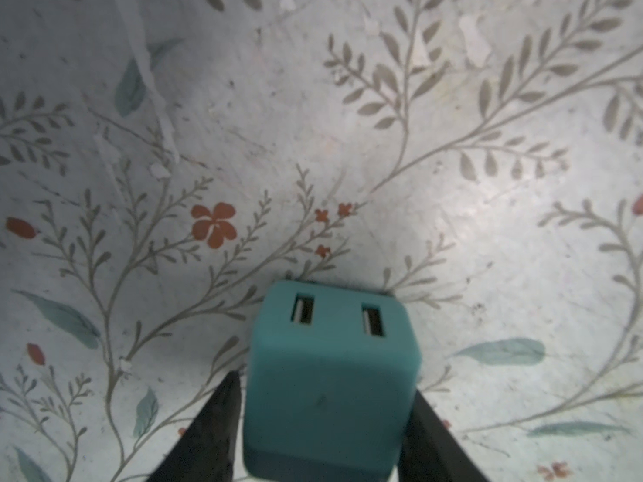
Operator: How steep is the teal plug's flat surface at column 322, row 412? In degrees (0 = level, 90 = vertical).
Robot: 8 deg
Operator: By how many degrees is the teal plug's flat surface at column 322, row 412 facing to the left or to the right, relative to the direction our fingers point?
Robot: Left by 2 deg
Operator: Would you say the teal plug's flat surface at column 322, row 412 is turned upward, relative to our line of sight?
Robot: Nope
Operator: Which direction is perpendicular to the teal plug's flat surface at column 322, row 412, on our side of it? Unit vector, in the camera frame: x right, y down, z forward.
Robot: x=0.01, y=0.30, z=-0.95
